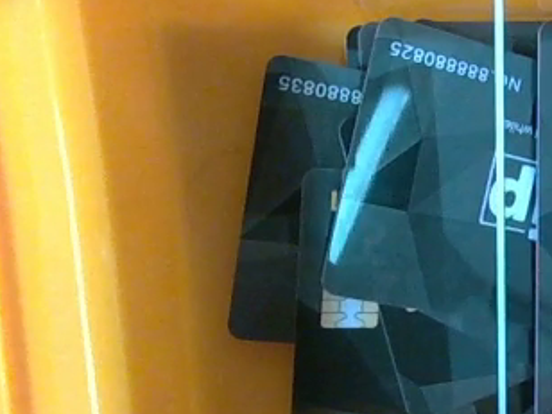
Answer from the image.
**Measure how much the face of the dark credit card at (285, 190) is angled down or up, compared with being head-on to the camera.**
2° down

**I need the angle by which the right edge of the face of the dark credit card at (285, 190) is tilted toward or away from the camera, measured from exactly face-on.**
4° away

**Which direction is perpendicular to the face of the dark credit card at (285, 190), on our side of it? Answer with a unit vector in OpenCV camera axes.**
[0.05, 0.06, -1.00]

